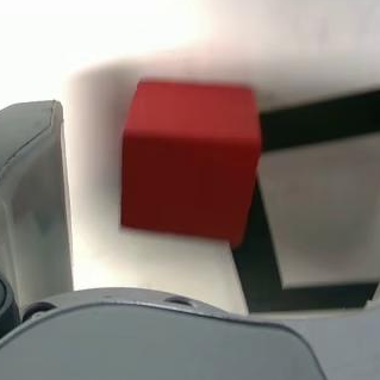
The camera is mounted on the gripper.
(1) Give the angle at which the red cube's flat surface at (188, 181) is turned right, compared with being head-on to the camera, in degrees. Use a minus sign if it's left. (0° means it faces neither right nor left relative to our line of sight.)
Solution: -3
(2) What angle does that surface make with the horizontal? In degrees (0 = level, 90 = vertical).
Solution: 2 deg
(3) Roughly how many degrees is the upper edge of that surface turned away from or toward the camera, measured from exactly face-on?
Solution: 33 deg toward
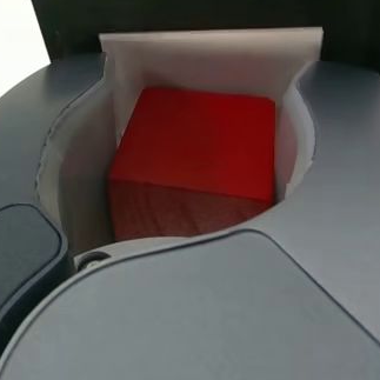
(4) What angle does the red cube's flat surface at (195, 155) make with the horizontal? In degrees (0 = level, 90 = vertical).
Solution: 90 deg
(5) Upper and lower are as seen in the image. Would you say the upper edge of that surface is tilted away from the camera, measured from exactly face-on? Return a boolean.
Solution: True
